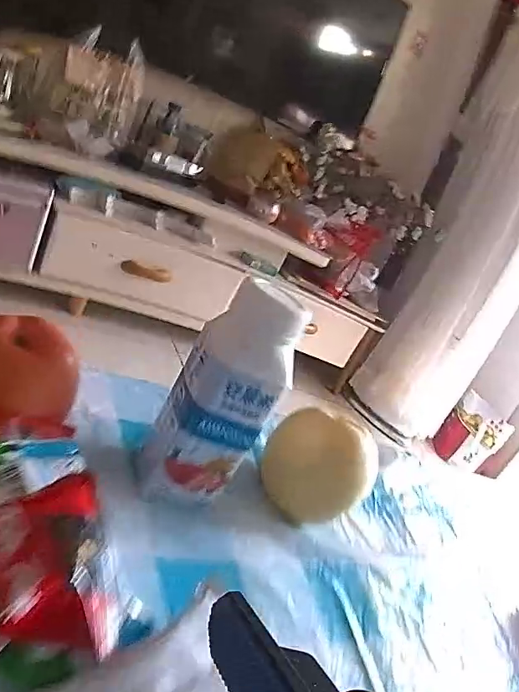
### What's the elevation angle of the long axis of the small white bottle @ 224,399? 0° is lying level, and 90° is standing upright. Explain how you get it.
Ends: upper 277,287; lower 164,509
Axis, lower to upper (right, down, forward): (0.45, -0.86, -0.23)
Up: (0.49, -0.80, -0.33)
Result: 83°.

